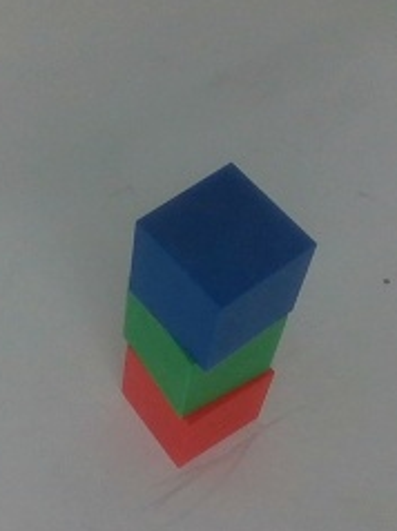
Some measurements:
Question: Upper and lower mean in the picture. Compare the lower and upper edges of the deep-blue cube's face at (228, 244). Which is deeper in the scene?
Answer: upper

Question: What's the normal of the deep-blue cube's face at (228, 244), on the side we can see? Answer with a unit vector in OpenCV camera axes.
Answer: [0.08, -0.52, -0.85]

